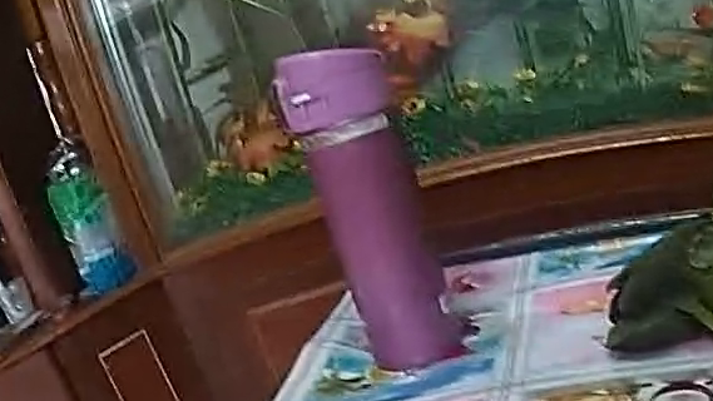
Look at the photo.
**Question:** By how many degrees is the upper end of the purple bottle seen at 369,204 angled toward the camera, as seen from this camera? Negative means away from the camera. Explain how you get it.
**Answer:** Ends: upper 319,43; lower 422,367
Axis, lower to upper (right, down, forward): [-0.31, -0.93, -0.19]
Result: 12

